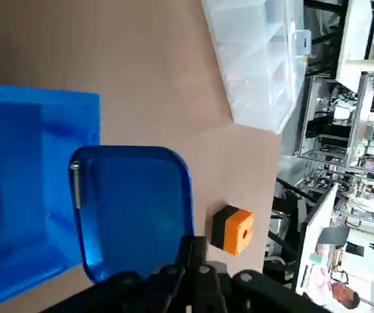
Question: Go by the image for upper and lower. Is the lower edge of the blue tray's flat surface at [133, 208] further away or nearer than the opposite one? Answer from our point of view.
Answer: Further away

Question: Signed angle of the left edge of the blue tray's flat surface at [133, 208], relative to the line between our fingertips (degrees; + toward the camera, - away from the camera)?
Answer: -9

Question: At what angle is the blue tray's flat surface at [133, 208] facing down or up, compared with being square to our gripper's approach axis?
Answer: 5 degrees down

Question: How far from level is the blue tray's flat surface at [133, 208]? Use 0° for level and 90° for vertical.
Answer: 65 degrees

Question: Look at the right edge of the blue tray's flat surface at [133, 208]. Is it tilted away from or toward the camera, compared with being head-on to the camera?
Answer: Toward

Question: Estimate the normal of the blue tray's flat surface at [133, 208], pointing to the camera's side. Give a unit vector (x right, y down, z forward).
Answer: (-0.25, 0.20, -0.95)

